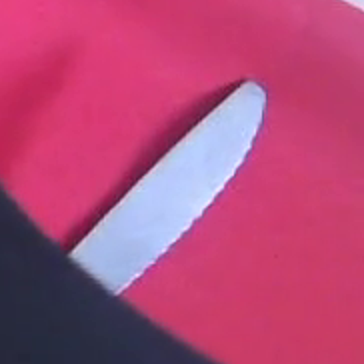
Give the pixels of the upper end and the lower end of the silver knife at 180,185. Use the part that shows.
267,92 and 92,279
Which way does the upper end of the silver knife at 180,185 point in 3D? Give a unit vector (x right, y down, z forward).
[0.66, -0.69, 0.30]
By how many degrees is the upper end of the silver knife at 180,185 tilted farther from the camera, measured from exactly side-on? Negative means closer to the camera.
17
